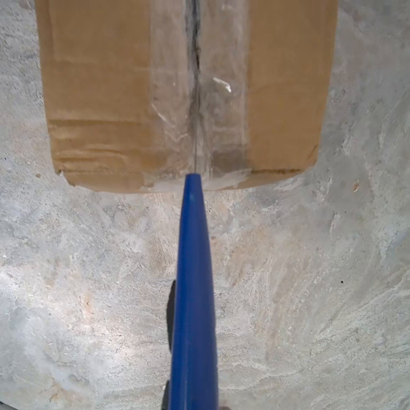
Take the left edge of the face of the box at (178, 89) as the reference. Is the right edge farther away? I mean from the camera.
yes
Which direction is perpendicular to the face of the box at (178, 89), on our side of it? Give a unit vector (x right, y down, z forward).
(0.22, 0.01, -0.98)
